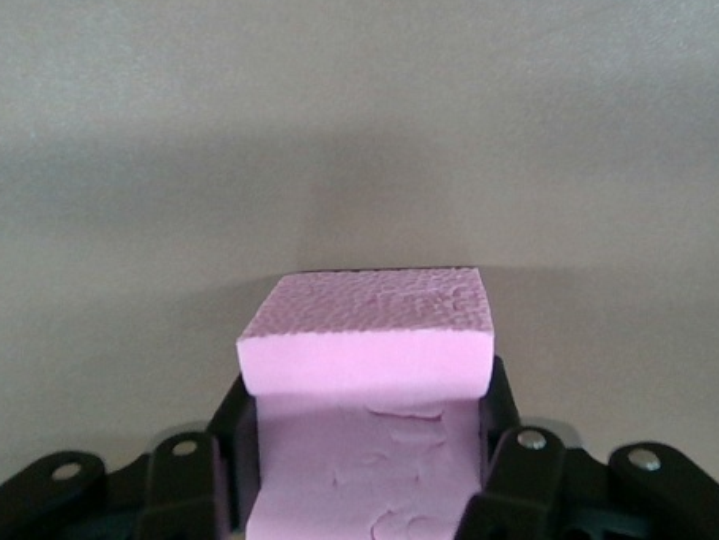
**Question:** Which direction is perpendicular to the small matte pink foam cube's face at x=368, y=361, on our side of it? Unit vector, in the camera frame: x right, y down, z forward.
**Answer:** [-0.12, 0.18, -0.98]

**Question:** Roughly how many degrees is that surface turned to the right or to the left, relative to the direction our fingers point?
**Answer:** left by 2°

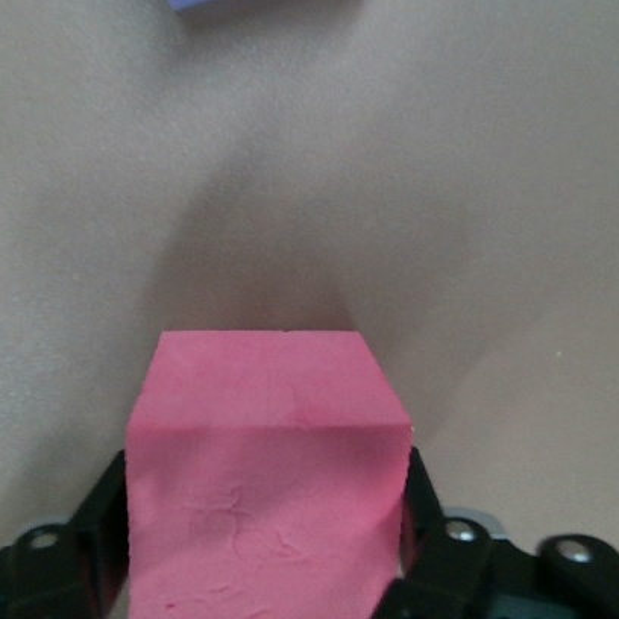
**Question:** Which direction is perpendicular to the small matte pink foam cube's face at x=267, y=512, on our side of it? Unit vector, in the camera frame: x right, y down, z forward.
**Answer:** [0.13, 0.25, -0.96]

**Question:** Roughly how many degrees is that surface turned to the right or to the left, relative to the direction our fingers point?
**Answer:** right by 7°

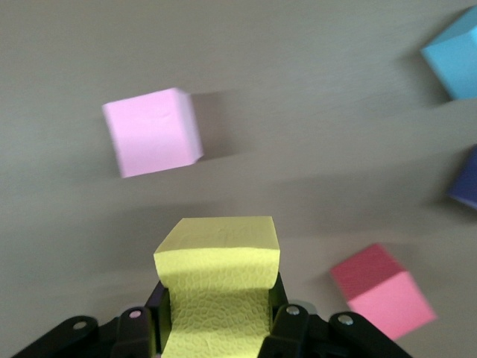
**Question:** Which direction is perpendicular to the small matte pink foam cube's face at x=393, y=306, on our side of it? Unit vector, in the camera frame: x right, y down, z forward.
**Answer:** [-0.03, 0.21, -0.98]

